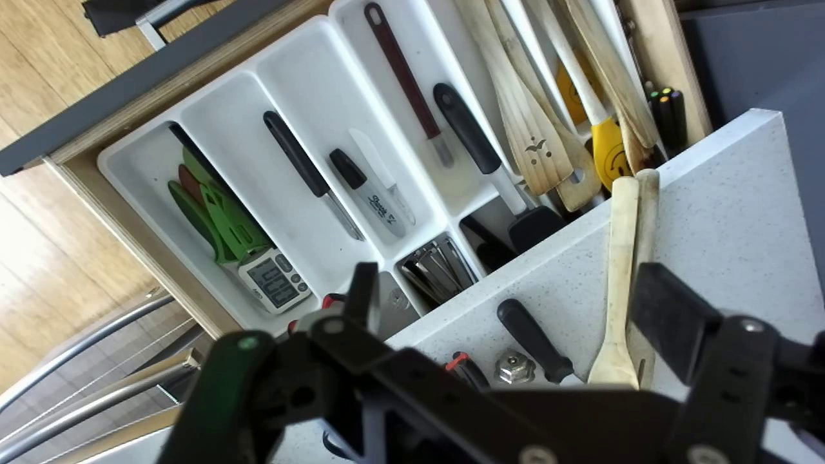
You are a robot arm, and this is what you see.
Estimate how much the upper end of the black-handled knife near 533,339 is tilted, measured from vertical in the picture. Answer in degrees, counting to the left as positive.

39

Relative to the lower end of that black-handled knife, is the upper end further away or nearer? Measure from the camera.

nearer

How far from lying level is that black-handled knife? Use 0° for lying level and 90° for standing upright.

2 degrees

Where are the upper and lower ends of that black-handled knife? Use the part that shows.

502,302 and 566,379

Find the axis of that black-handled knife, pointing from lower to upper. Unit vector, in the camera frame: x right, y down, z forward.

(-0.60, -0.71, -0.37)

